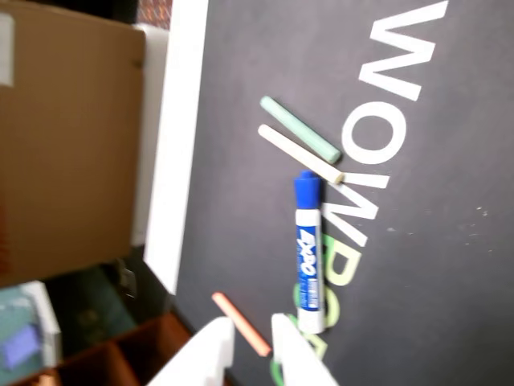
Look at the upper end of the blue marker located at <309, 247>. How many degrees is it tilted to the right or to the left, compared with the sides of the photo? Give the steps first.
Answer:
Ends: upper <307, 170>; lower <311, 333>
Result: Left by 1 degree.
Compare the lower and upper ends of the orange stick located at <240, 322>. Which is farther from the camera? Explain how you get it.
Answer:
Ends: lower <267, 354>; upper <215, 292>
Axis, upper to lower (right, down, forward): (0.67, 0.46, -0.59)
Result: Upper.
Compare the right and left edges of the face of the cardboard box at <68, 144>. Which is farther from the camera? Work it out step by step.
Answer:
Normal (right, down, forward): (0.68, 0.39, -0.62)
Result: Right.
